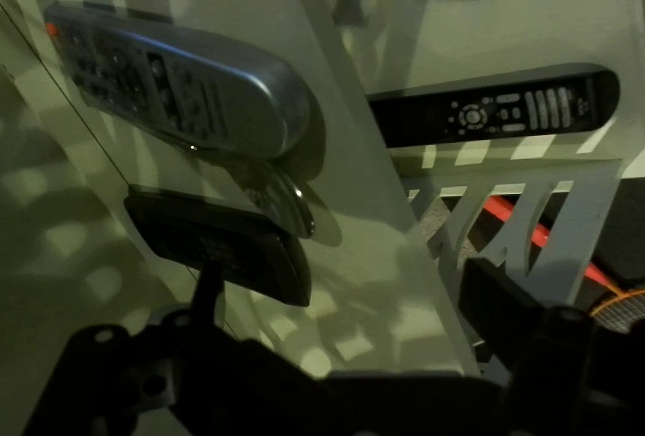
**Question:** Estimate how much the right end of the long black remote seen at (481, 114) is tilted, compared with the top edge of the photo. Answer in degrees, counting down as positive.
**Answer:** -7

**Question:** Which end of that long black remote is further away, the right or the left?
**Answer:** Left.

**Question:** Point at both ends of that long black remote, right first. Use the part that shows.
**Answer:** (619, 97) and (371, 127)

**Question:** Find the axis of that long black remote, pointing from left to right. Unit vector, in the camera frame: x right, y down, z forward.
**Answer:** x=0.73, y=0.06, z=-0.68

